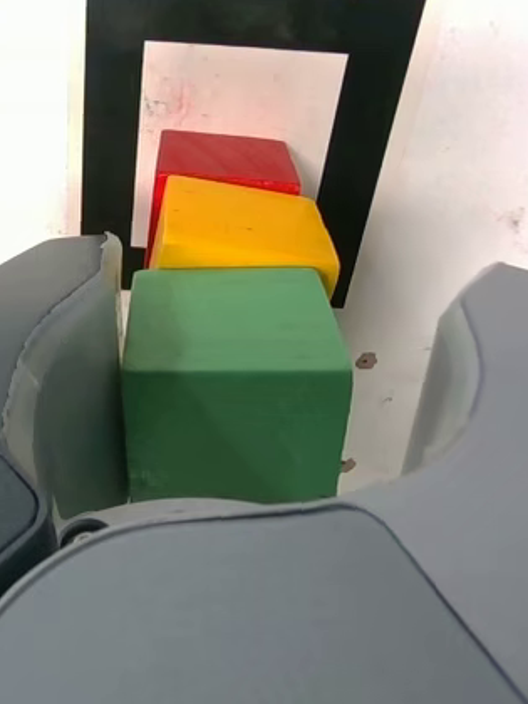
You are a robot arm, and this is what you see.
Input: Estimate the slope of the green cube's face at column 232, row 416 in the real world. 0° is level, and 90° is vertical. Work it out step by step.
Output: Normal (right, down, forward): x=0.14, y=0.41, z=-0.90
Up: x=0.10, y=0.58, z=-0.81
Result: 11°
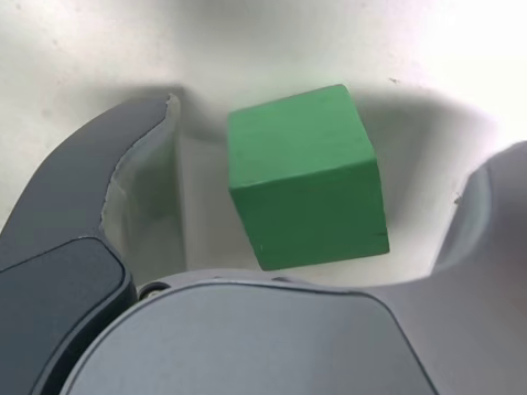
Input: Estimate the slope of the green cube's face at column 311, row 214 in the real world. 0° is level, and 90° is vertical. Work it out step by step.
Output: Normal (right, down, forward): x=0.12, y=0.59, z=-0.80
Up: x=0.06, y=0.70, z=-0.71
Result: 9°
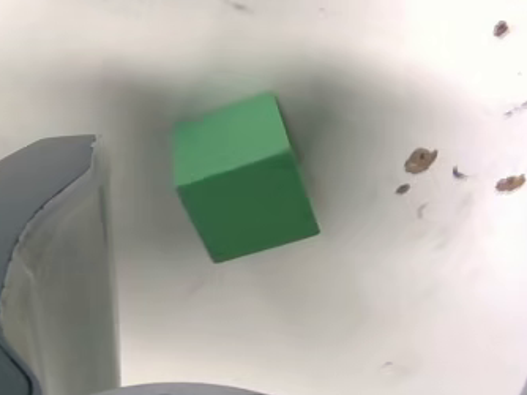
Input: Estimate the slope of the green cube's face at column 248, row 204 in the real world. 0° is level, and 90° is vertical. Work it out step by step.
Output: Normal (right, down, forward): x=0.13, y=0.62, z=-0.77
Up: x=0.14, y=0.62, z=-0.77
Result: 0°
